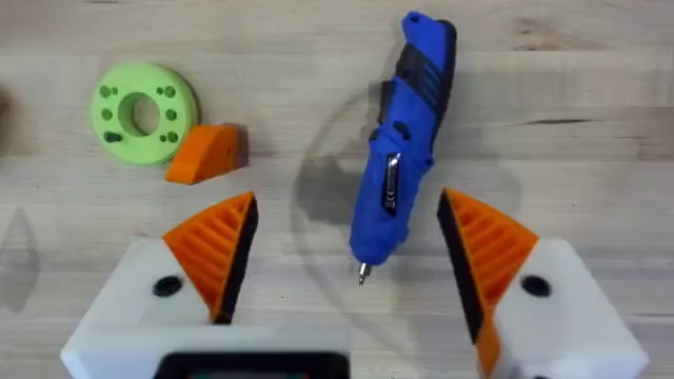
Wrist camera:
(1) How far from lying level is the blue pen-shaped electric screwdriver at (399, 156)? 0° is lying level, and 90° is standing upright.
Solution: 3 deg
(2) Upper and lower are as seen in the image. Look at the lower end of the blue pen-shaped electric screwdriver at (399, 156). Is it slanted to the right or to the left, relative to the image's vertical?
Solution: Left
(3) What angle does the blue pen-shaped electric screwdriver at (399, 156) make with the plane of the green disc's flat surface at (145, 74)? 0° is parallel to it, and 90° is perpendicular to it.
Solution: 3 deg
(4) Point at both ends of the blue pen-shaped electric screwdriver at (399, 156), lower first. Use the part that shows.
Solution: (360, 285) and (441, 17)
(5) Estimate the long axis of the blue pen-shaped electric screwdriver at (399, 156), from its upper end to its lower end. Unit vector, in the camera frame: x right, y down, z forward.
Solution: (-0.27, 0.95, 0.13)
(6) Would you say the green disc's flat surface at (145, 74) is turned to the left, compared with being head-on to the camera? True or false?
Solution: True
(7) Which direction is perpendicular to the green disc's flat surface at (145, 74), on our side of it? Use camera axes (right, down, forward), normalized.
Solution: (-0.09, 0.17, -0.98)
